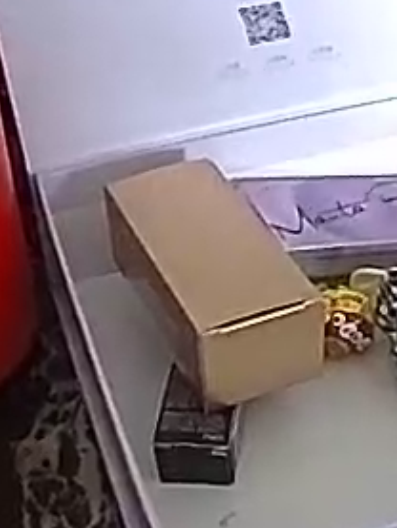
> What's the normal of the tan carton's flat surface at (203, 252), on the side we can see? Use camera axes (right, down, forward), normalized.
x=-0.06, y=-0.80, z=-0.60
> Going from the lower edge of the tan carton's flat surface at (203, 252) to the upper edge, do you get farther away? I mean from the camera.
yes
